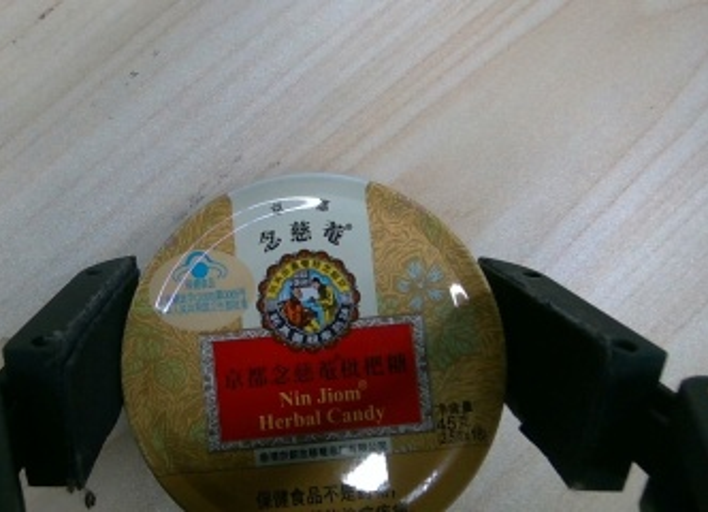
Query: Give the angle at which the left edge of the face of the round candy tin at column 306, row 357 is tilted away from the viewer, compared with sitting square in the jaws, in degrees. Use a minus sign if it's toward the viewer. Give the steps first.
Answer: Normal (right, down, forward): (0.19, -0.05, -0.98)
Line between the fingertips: (0.98, 0.00, 0.19)
Result: 0
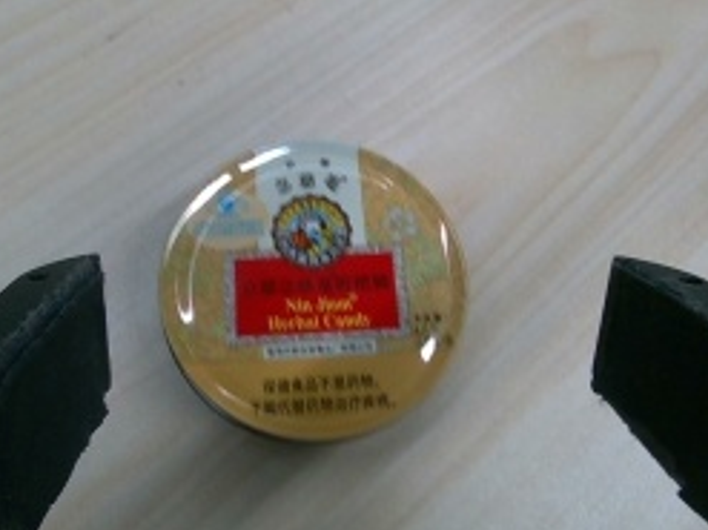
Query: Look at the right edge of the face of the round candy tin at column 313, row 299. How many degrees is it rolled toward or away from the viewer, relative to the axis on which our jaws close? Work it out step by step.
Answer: Normal (right, down, forward): (0.12, -0.27, -0.95)
Line between the fingertips: (1.00, 0.00, 0.09)
Result: 2° away from the viewer
